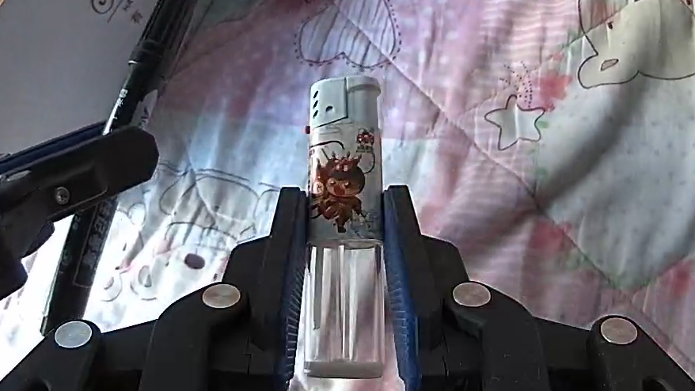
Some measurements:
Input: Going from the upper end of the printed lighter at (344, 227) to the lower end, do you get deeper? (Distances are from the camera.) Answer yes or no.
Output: no
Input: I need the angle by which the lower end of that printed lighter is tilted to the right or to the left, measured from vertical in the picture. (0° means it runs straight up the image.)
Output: 0°
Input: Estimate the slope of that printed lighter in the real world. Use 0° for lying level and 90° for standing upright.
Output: 4°
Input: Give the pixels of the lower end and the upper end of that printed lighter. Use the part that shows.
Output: (342, 377) and (344, 76)
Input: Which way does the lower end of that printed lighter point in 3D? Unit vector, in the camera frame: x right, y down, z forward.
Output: [0.00, 0.97, -0.24]
